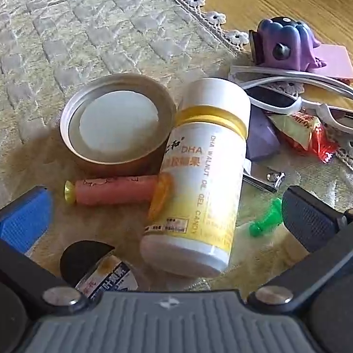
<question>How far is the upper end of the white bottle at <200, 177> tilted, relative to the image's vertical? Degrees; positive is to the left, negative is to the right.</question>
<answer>-9</answer>
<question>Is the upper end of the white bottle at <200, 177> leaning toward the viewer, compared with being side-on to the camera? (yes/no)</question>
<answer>no</answer>
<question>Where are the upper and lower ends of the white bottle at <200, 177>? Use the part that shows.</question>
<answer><214, 77> and <183, 275></answer>
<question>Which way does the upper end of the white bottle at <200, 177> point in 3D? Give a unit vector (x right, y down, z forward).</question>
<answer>(0.17, -0.89, 0.42)</answer>
